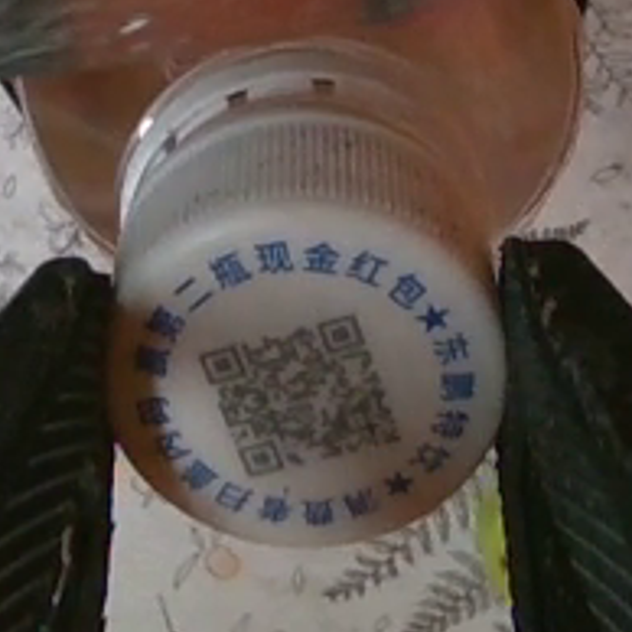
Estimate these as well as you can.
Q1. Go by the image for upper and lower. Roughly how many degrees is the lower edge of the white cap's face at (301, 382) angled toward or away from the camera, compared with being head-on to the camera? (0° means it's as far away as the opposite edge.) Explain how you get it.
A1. Normal (right, down, forward): (0.00, 0.61, -0.79)
Result: 40 degrees away from the camera

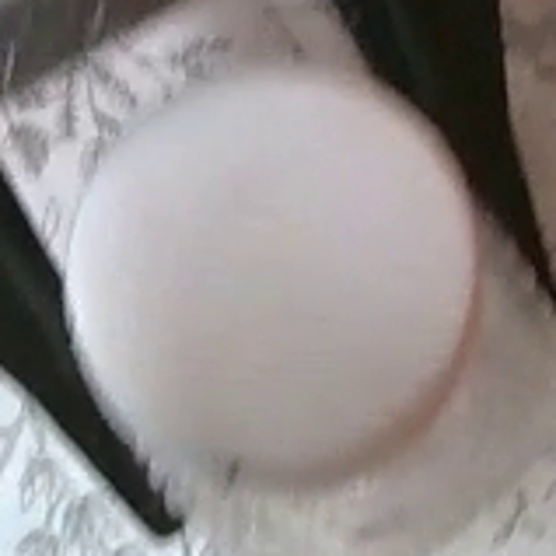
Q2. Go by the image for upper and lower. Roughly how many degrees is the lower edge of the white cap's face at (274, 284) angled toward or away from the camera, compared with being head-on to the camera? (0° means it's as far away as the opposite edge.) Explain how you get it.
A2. Normal (right, down, forward): (-0.02, -0.12, -0.99)
Result: 7 degrees toward the camera

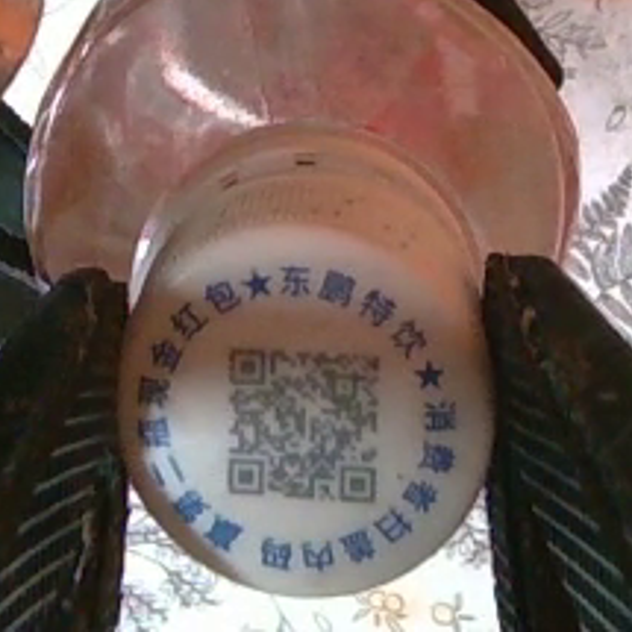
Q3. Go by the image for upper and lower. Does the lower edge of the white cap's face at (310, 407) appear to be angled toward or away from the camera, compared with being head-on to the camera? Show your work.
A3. Normal (right, down, forward): (-0.02, 0.35, -0.94)
Result: Away from the camera

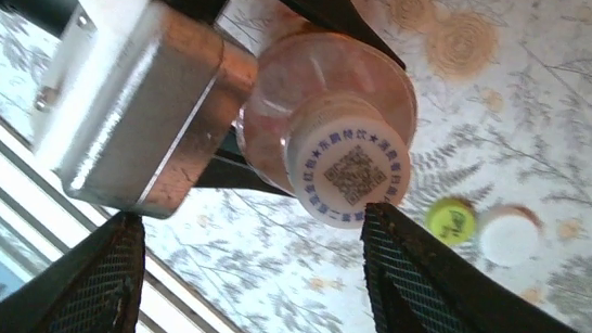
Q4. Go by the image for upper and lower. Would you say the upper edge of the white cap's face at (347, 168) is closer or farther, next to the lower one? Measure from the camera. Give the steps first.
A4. Normal (right, down, forward): (0.10, 0.35, -0.93)
Result: Closer

